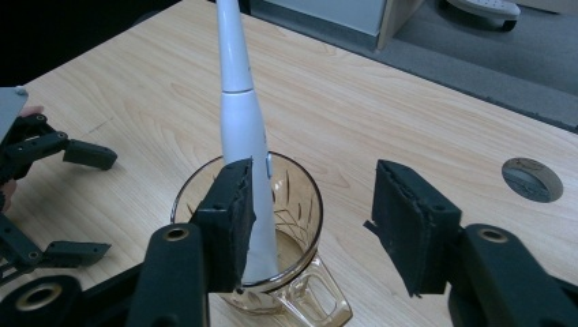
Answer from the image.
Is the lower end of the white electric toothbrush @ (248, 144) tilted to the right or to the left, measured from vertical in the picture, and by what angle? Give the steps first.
Ends: lower (274, 278); upper (222, 0)
Result: right by 11 deg
